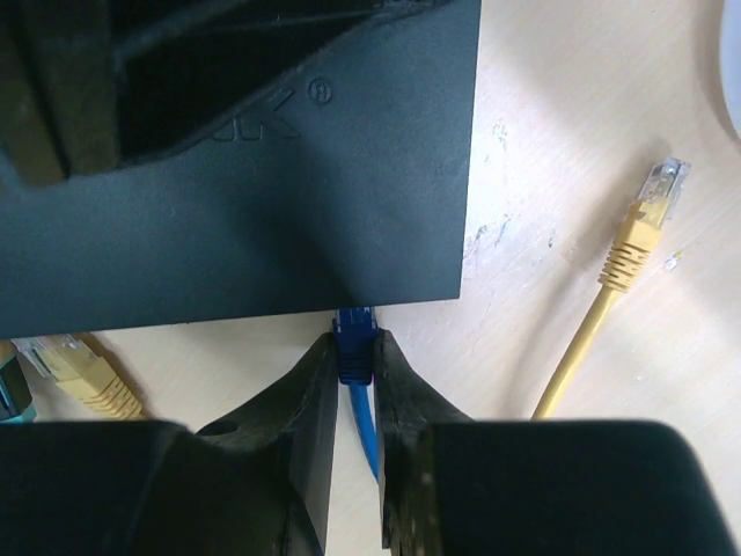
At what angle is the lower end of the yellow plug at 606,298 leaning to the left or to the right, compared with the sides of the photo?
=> 28° left
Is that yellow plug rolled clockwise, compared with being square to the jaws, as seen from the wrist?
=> yes
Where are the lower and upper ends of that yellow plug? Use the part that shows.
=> 539,422 and 679,160
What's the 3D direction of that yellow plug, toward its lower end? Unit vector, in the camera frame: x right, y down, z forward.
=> [-0.34, 0.90, 0.28]
